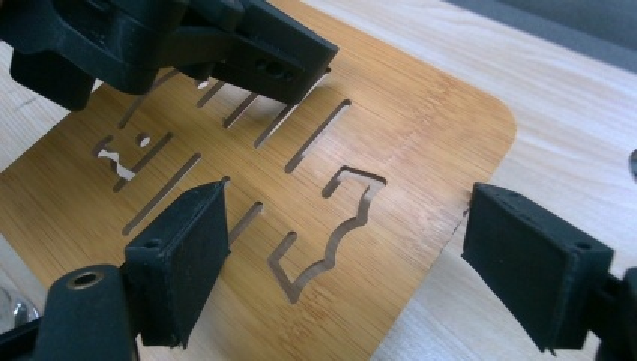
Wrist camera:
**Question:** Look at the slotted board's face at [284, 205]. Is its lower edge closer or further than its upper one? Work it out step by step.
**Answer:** Normal (right, down, forward): [-0.12, -0.37, -0.92]
Result: Closer.

